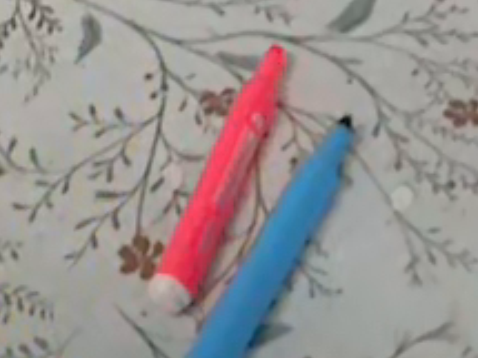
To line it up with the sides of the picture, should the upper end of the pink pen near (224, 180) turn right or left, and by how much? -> turn it left by 24°
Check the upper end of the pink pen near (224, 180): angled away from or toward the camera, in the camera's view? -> away
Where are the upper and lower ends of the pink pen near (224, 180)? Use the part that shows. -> (282, 46) and (166, 313)
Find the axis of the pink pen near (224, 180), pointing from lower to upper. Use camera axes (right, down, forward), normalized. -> (0.33, -0.72, 0.61)
